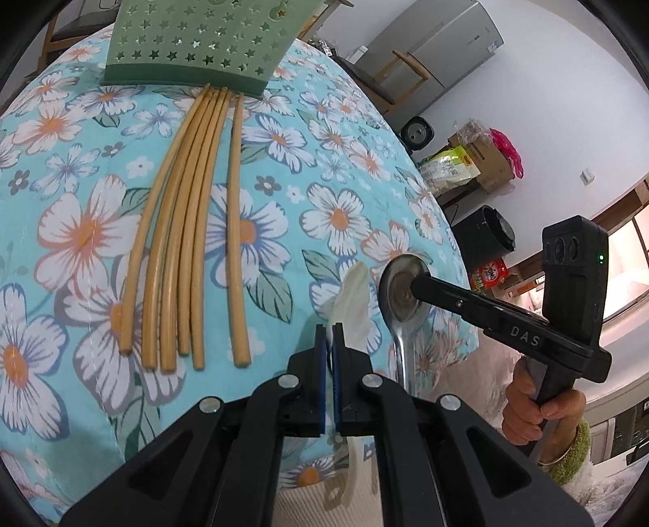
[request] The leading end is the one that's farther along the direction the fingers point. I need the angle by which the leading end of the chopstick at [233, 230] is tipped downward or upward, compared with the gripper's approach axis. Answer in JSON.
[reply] {"direction": "up", "degrees": 52}
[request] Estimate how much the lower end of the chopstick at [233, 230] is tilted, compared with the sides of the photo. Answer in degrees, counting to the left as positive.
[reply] -1
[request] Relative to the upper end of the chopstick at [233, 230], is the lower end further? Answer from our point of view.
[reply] no
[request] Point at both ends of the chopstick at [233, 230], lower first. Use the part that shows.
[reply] [244, 367] and [241, 94]
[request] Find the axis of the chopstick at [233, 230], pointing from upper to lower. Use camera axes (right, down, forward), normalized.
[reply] (0.20, 0.89, -0.41)
